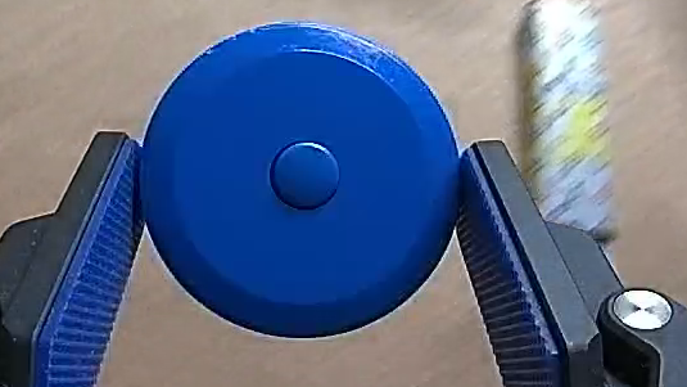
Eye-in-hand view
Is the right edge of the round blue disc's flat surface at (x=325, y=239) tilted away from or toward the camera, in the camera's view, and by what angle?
6° away
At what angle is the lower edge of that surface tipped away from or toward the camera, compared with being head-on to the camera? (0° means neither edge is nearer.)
0°
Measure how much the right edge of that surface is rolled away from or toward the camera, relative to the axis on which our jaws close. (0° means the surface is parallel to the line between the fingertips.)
3° away
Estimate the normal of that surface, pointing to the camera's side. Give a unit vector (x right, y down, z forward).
(0.12, -0.06, -0.99)
